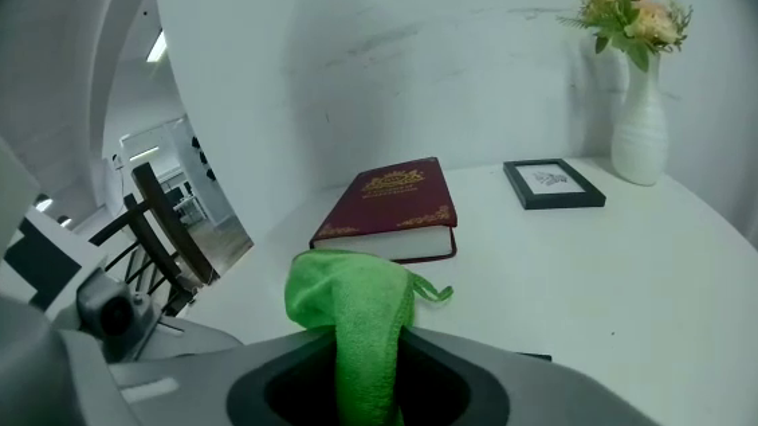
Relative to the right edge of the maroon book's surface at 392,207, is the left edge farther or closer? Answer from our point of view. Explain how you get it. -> Normal (right, down, forward): [-0.28, -0.85, -0.45]
Result: Farther
